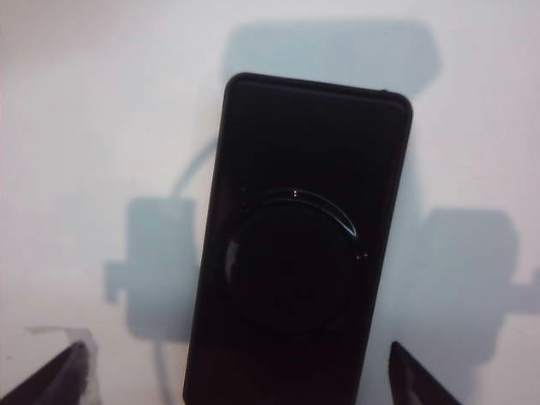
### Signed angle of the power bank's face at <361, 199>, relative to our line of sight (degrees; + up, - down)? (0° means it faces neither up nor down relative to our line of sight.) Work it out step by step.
Normal (right, down, forward): x=-0.12, y=0.12, z=-0.99
Result: -7

